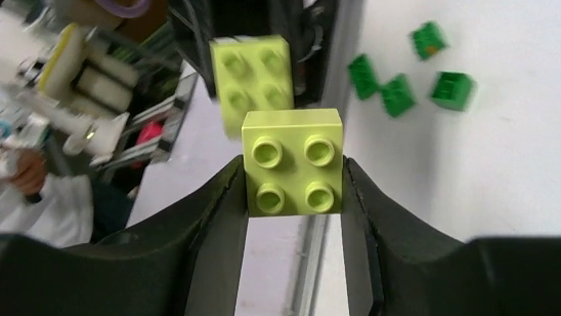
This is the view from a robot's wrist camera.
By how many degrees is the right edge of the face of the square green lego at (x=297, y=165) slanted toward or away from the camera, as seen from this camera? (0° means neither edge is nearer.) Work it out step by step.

Normal (right, down, forward): [-0.04, 0.38, -0.92]
Result: 0°.

